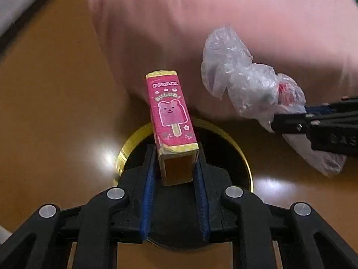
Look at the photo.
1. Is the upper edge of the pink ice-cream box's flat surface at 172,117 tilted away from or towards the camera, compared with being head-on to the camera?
away from the camera
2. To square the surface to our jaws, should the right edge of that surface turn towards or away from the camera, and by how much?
0 deg
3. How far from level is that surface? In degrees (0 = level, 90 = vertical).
10 deg
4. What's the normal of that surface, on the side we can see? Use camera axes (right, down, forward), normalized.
[0.05, -0.48, -0.87]
